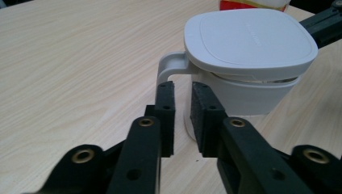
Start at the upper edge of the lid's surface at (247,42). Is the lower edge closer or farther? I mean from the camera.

closer

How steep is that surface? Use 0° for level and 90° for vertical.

6°

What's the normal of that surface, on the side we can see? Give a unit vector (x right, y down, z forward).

(-0.05, -0.60, -0.80)

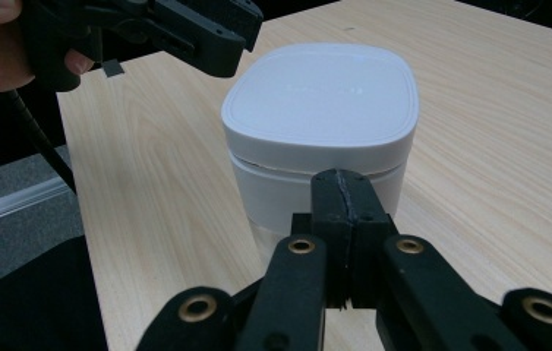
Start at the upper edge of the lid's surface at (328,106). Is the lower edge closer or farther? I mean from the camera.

closer

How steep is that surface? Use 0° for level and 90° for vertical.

3°

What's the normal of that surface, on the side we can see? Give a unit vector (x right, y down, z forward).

(-0.13, -0.73, -0.67)

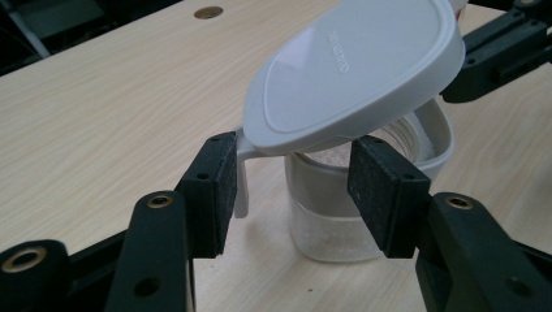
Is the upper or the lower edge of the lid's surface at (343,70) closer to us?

the lower edge

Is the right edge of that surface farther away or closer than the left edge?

closer

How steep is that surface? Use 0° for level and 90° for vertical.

28°

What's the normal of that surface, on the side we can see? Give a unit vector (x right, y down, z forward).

(-0.53, -0.56, -0.64)

